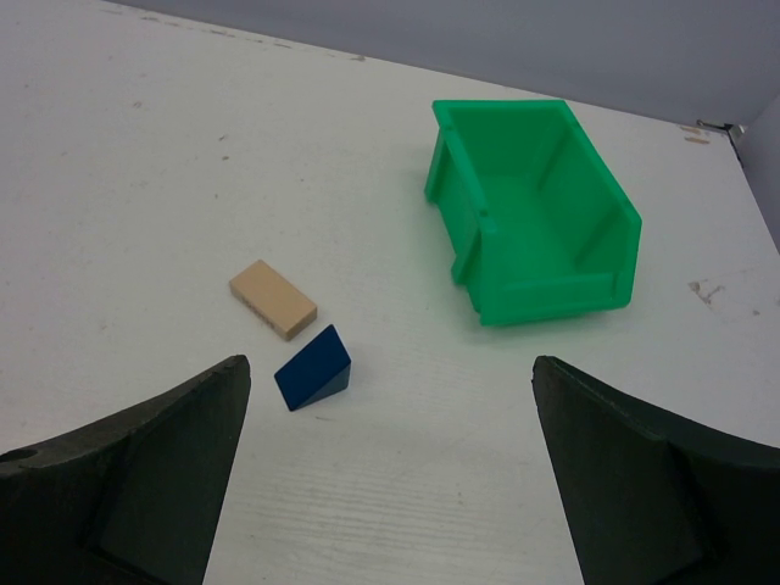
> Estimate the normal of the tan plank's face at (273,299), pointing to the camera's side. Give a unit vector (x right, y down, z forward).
[0.12, -0.53, -0.84]
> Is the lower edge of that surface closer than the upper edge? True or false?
true
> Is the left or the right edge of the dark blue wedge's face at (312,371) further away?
the left edge
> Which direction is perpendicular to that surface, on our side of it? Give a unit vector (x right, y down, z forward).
[-0.45, -0.16, -0.88]
